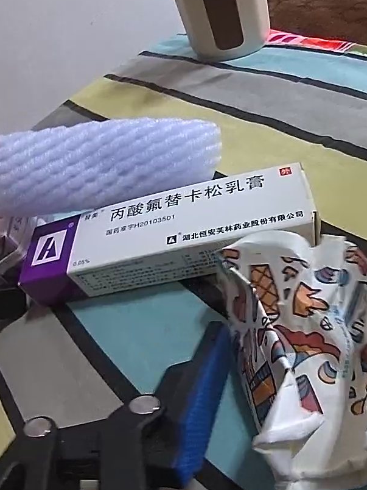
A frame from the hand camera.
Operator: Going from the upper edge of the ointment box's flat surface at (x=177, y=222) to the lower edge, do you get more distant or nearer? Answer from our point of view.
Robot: nearer
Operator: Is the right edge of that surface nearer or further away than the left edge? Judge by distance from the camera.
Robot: nearer
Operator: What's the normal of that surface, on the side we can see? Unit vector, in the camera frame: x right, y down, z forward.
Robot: x=-0.33, y=-0.59, z=-0.74
